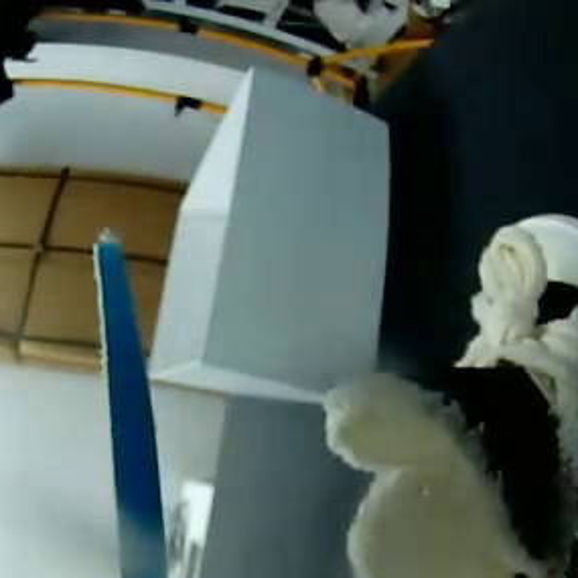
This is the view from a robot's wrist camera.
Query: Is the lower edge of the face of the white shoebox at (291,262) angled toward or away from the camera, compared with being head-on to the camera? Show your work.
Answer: Normal (right, down, forward): (0.42, -0.21, -0.89)
Result: toward
